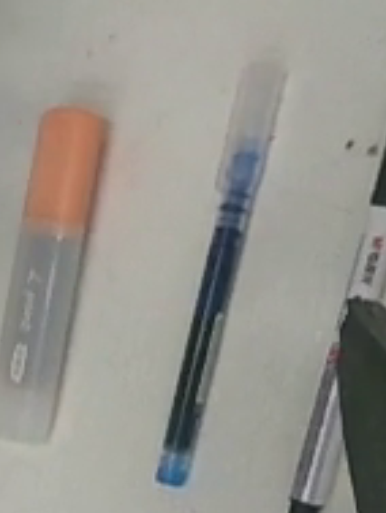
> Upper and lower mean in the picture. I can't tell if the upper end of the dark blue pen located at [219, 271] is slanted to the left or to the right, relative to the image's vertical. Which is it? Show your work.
Ends: upper [266, 61]; lower [171, 486]
Result: right
